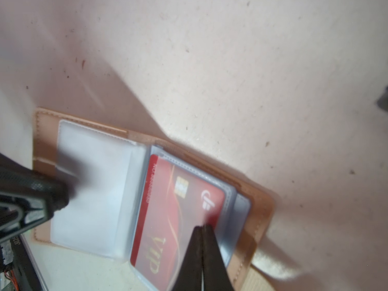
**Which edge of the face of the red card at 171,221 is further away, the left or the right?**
the left edge

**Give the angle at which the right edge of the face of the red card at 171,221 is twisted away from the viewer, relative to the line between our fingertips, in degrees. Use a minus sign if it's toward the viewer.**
-24

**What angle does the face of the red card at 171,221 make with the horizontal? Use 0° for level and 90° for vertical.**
4°

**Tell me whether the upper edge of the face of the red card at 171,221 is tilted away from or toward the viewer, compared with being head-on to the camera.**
toward the viewer

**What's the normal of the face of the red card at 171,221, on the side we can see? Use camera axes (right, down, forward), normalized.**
x=-0.45, y=0.16, z=-0.88

